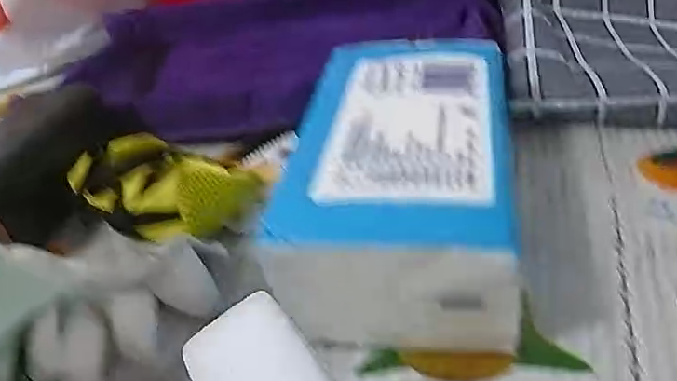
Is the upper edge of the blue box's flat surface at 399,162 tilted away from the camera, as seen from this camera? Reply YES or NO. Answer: YES
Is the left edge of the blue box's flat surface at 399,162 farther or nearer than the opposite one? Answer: Farther
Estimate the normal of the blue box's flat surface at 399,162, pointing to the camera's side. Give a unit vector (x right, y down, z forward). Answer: [-0.17, -0.78, -0.60]
